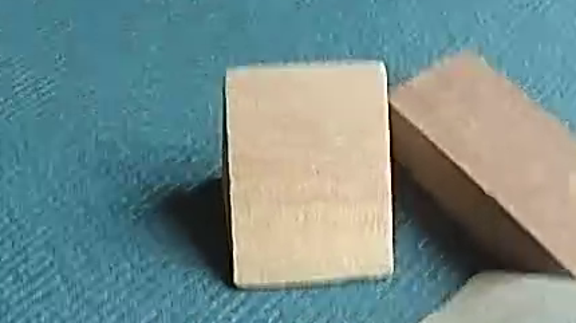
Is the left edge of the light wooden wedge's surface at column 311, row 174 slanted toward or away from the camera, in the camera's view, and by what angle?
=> Toward by 9 degrees
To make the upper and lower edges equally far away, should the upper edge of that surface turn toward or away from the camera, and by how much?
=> Turn it away from the camera by 4 degrees
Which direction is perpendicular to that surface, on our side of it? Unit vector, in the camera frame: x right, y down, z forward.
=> x=0.12, y=0.05, z=-0.99
